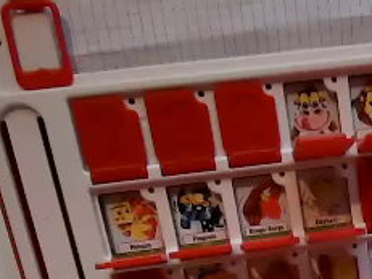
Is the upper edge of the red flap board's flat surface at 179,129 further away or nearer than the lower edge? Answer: further away
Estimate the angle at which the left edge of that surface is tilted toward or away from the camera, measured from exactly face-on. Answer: 7 deg away
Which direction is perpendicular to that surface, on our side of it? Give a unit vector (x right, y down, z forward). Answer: [-0.11, -0.14, -0.98]
